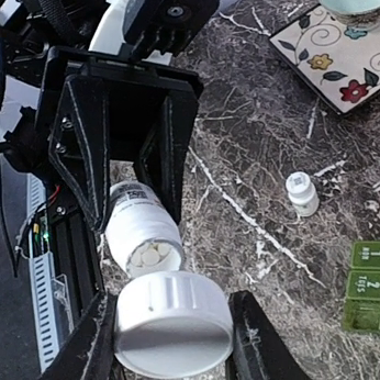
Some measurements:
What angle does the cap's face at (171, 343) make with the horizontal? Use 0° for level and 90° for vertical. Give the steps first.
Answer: Normal (right, down, forward): (0.11, 0.54, -0.84)
Up: (-0.44, -0.47, -0.77)
Result: 70°
